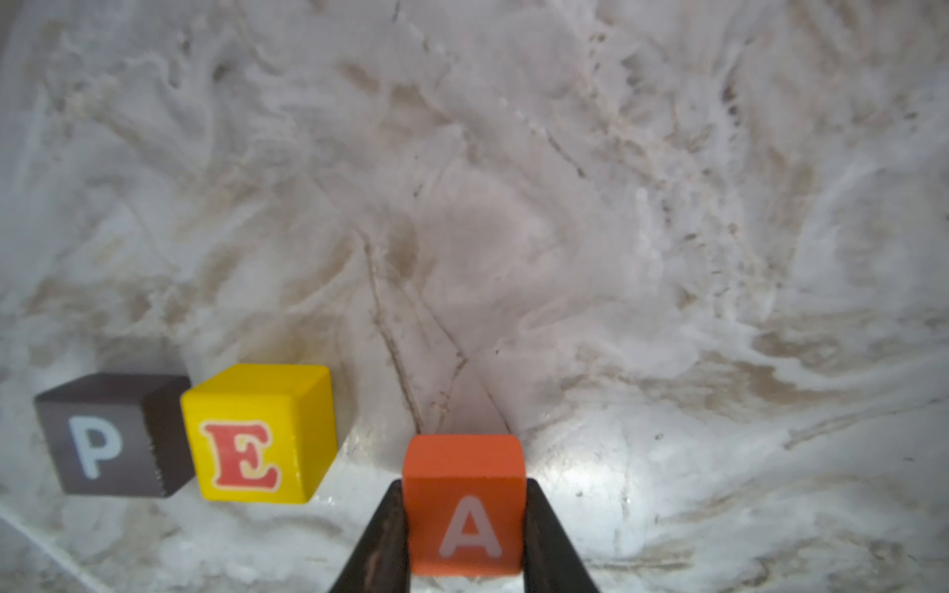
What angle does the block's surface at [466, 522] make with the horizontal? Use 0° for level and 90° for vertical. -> 4 deg
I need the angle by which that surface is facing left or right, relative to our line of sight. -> Left by 4 deg
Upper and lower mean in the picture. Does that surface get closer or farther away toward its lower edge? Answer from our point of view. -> Farther away
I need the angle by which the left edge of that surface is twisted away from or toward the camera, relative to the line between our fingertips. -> Away by 3 deg
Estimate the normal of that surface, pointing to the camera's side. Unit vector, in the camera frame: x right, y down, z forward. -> x=-0.03, y=0.14, z=-0.99
